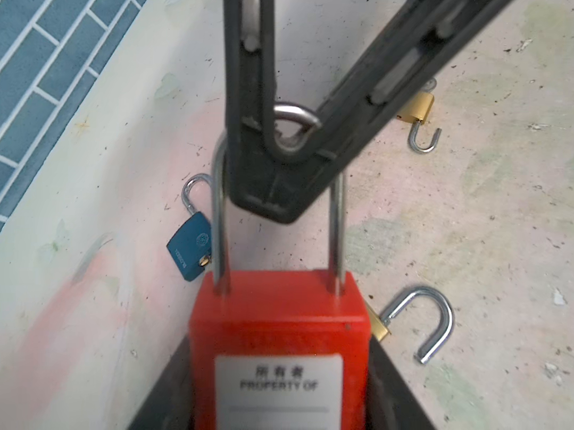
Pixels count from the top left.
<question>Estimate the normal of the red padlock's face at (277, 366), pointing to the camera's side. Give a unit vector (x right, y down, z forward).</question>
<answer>x=0.03, y=0.26, z=-0.96</answer>
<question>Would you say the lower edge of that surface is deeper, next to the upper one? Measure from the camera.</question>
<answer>yes</answer>
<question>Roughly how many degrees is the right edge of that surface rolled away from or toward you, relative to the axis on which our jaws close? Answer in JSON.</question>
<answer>{"direction": "none", "degrees": 0}</answer>
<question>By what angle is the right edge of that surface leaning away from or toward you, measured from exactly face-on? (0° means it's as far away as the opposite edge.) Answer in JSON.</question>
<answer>{"direction": "away", "degrees": 1}</answer>
